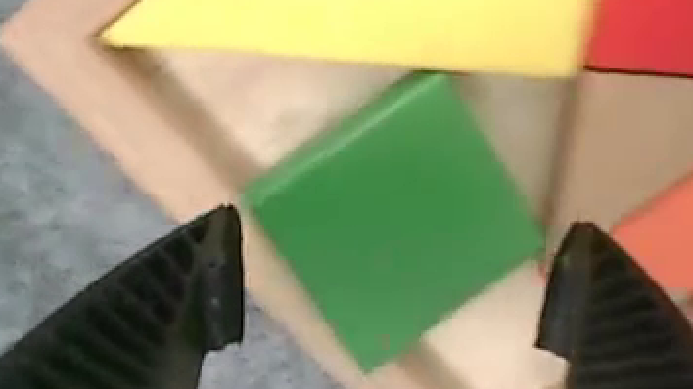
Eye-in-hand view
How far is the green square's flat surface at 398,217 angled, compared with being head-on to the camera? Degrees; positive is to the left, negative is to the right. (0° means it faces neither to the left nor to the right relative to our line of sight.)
-8

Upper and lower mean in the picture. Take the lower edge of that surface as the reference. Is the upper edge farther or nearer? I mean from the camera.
nearer

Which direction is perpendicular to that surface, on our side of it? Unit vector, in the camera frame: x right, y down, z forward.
[0.07, 0.44, -0.90]

